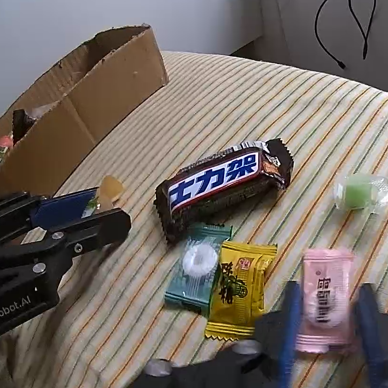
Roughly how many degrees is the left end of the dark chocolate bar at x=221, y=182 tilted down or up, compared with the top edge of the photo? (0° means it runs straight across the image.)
25 degrees down.
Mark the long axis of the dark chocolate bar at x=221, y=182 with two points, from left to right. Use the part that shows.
x=154, y=214 and x=289, y=152
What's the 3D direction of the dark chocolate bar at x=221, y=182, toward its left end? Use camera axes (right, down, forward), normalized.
(-0.90, 0.42, 0.09)
